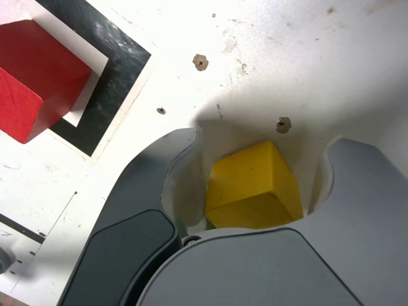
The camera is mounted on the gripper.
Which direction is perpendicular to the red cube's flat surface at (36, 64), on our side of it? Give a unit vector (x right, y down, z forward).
[0.66, -0.50, -0.56]
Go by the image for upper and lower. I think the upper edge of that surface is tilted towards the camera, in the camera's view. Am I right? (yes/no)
no
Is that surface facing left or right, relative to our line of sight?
right
